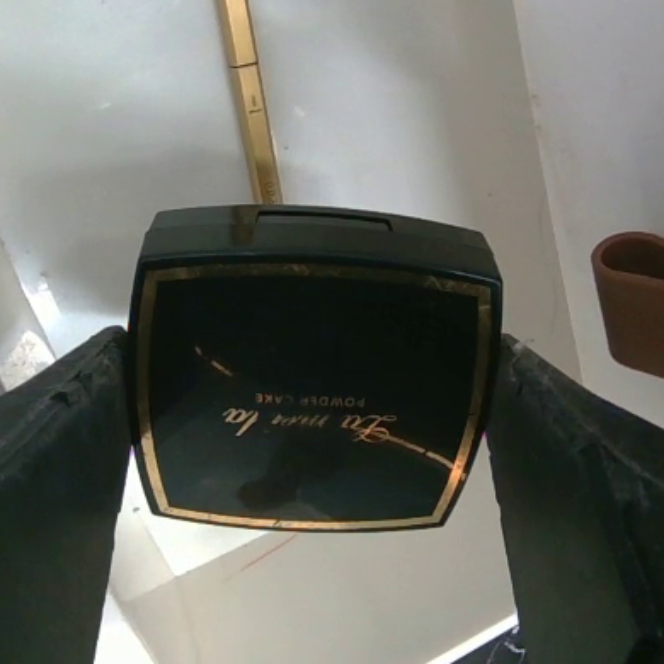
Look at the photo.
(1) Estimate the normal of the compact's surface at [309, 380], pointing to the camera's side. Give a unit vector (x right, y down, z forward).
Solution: [0.03, 0.46, -0.89]
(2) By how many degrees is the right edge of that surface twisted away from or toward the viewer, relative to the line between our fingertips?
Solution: away by 1 degree
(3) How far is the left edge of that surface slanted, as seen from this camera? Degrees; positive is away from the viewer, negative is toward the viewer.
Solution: 0
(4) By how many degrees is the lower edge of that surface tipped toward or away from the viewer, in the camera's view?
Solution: away by 31 degrees
